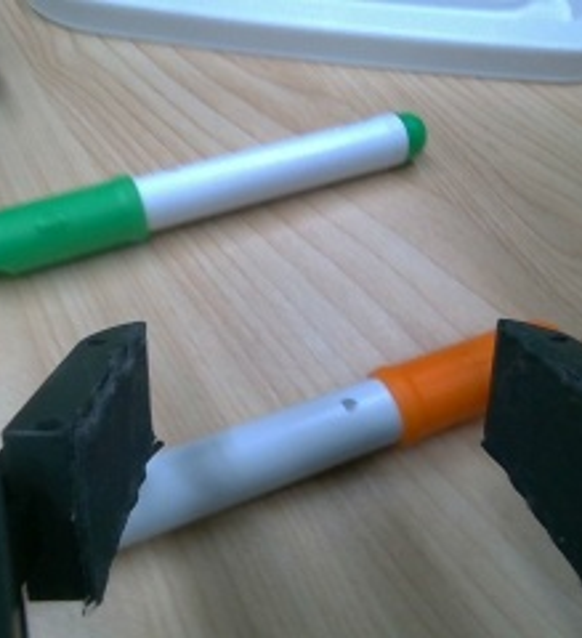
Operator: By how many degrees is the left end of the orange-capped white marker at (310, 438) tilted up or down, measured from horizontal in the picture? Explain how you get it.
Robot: Ends: left (112, 511); right (507, 364)
Result: Down by 20°
